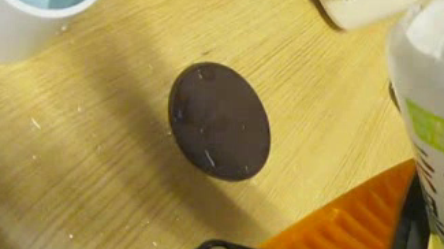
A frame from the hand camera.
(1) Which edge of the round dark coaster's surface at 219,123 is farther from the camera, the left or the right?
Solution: The right edge
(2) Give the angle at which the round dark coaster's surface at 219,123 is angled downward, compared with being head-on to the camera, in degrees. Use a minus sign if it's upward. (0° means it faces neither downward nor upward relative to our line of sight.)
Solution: -14
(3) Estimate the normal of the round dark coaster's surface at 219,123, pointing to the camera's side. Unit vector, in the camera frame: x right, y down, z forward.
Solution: (0.52, -0.21, -0.83)
